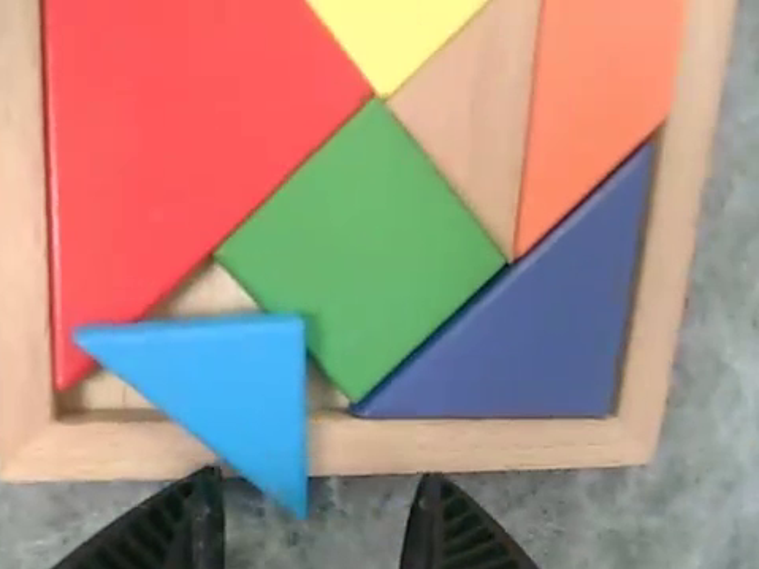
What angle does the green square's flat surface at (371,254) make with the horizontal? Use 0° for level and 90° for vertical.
2 degrees
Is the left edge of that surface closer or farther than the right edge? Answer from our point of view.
closer
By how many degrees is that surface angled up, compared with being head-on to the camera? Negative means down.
-5
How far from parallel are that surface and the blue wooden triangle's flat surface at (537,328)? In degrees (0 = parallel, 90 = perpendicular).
2 degrees
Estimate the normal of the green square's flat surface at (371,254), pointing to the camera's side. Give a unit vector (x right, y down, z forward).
[0.31, 0.12, -0.94]
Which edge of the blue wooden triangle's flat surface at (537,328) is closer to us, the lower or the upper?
upper
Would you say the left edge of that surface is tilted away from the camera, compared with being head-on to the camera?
no
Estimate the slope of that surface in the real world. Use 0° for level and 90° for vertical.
1 degree
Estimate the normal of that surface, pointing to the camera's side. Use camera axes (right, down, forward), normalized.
[0.32, 0.10, -0.94]
